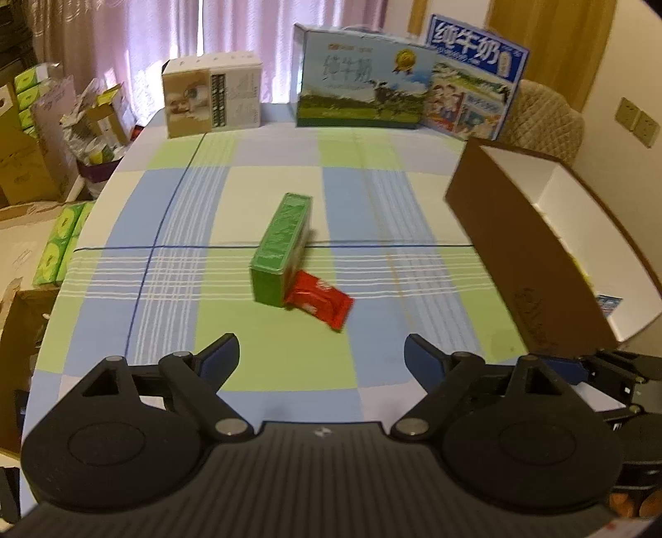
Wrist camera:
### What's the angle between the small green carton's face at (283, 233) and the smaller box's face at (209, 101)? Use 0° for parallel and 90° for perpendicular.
89 degrees

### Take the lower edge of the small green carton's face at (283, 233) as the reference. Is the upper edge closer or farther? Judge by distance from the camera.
Farther

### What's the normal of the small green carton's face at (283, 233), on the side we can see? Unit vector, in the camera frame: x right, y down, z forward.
x=0.16, y=-0.62, z=-0.77

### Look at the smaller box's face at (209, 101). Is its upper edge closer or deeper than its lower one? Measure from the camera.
Closer

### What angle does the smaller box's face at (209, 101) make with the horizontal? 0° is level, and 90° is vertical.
90 degrees

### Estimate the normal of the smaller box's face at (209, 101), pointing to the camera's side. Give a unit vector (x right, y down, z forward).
x=0.33, y=0.75, z=-0.57

